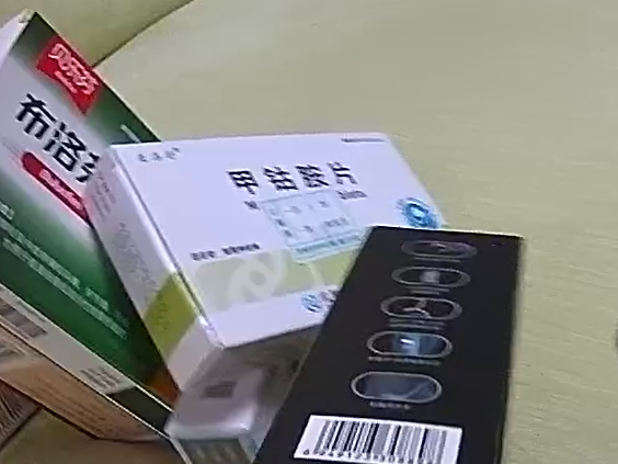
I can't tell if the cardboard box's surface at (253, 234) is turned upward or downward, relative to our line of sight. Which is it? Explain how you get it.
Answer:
Normal (right, down, forward): x=0.45, y=-0.63, z=-0.64
Result: Upward
